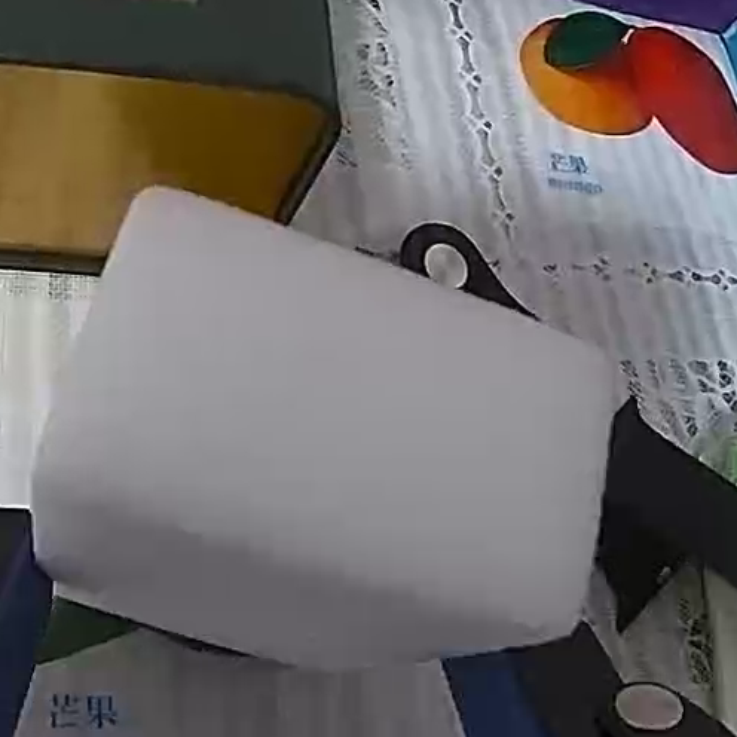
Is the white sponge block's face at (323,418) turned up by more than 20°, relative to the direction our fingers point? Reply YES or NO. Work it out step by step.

Normal (right, down, forward): (0.37, -0.33, -0.87)
Fingers: (-0.15, -0.34, 0.93)
Result: YES

